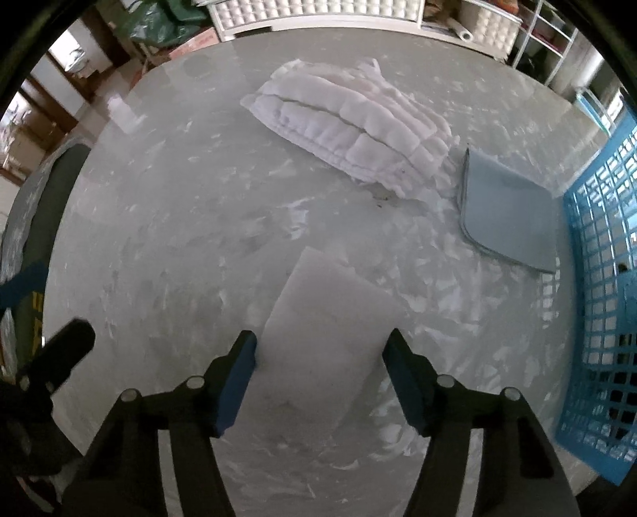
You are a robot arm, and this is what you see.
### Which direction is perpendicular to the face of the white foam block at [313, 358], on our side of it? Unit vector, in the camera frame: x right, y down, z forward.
(-0.08, -0.27, -0.96)

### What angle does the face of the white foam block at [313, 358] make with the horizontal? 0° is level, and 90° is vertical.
0°

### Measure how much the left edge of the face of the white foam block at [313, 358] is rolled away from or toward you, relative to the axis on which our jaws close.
5° away

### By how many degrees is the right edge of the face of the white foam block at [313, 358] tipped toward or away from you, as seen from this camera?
6° toward

